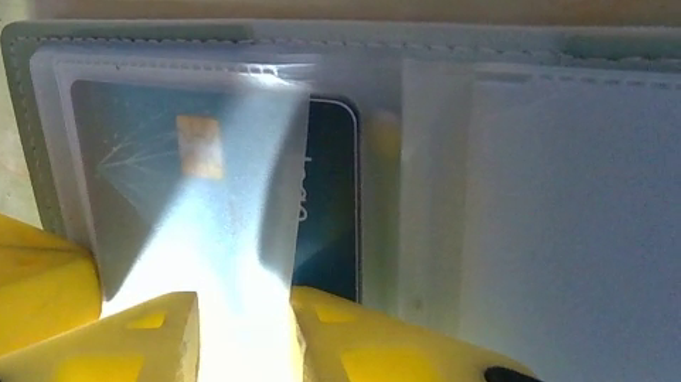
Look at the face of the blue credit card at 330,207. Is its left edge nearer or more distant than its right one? more distant
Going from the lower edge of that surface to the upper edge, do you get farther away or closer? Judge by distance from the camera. closer
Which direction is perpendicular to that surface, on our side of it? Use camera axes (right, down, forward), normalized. x=-0.30, y=0.40, z=-0.87
